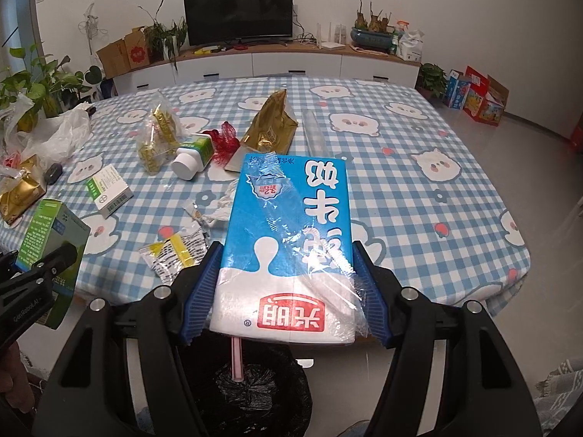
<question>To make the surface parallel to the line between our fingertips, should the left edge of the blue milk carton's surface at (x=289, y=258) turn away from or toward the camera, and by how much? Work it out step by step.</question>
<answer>Normal (right, down, forward): x=0.01, y=-0.49, z=-0.87
Line between the fingertips: x=1.00, y=0.00, z=0.01
Result: 0°</answer>
